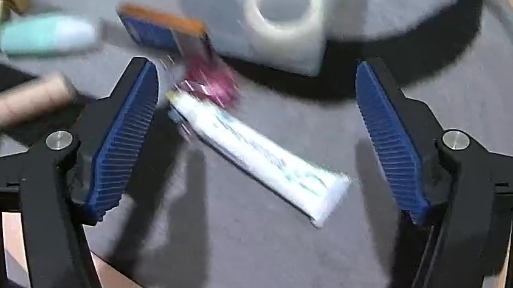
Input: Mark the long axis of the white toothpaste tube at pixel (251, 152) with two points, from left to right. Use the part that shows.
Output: (170, 93) and (336, 205)
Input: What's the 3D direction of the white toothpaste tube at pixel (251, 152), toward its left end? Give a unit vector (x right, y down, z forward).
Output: x=-0.81, y=-0.56, z=0.17
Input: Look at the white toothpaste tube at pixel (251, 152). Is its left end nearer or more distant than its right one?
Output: More distant
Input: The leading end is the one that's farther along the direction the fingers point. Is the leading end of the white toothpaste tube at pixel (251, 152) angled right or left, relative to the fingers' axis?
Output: Left
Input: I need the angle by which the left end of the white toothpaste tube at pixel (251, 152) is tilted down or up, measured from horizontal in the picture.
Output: Up by 34°
